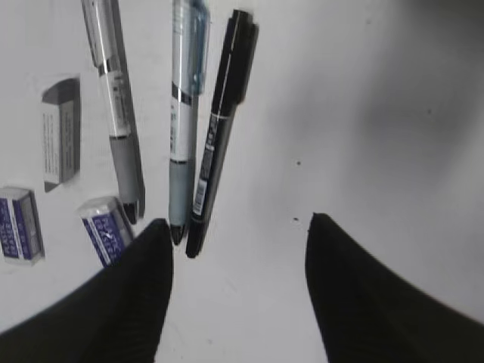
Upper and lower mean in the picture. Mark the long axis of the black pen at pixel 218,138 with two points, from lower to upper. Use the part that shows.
191,258 and 247,11
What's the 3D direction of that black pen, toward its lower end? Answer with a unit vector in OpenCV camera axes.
[-0.23, 0.87, 0.44]
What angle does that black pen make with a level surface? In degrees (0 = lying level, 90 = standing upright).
1°
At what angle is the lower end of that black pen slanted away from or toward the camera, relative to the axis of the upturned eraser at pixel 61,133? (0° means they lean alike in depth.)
away from the camera by 4°
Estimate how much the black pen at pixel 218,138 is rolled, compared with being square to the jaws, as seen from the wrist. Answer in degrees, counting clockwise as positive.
13
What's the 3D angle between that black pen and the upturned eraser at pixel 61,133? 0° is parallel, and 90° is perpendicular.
4°
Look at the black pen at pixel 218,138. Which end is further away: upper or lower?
the lower end
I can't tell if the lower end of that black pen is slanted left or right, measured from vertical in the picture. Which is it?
left
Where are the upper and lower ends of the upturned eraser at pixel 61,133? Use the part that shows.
63,74 and 60,192
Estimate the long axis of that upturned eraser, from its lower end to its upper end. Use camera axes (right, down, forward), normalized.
[0.20, -0.90, -0.39]
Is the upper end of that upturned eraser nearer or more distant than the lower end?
nearer
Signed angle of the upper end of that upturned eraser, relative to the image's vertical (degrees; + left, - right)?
-1
